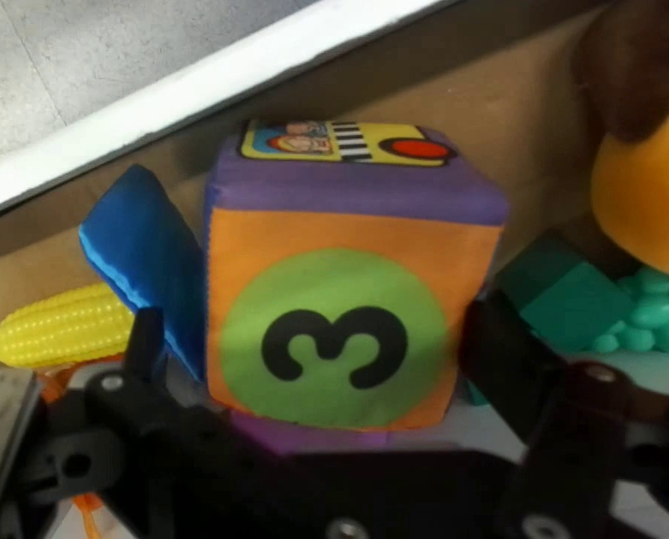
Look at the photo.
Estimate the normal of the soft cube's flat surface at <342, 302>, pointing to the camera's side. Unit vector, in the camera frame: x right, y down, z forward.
[0.07, 0.44, -0.90]
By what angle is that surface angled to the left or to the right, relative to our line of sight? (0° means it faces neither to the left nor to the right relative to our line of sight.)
to the right by 5 degrees
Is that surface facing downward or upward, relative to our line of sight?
downward
